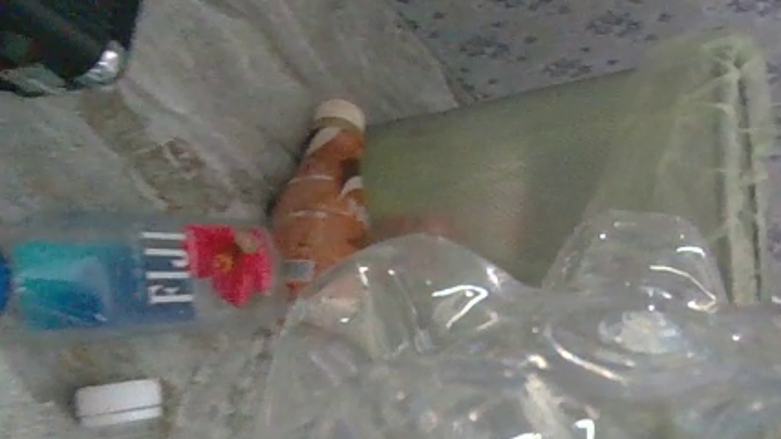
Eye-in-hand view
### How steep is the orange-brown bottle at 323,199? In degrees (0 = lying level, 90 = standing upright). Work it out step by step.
Ends: upper 343,100; lower 304,295
Axis, lower to upper (right, down, forward): [0.10, -0.72, 0.68]
Up: [0.85, -0.10, -0.52]
Result: 12 degrees

